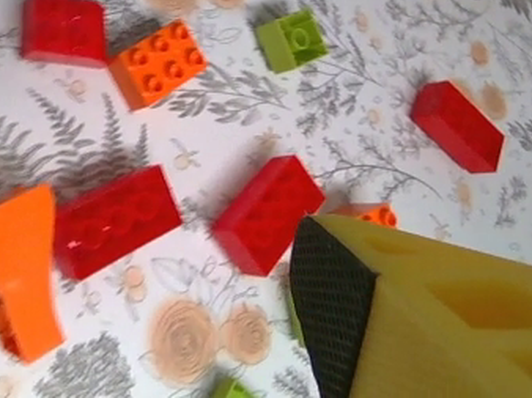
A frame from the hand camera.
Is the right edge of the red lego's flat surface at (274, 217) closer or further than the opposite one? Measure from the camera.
further
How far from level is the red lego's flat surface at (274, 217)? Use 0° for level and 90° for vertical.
4°
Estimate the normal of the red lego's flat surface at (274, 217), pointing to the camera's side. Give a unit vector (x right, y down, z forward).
(0.62, -0.10, -0.78)
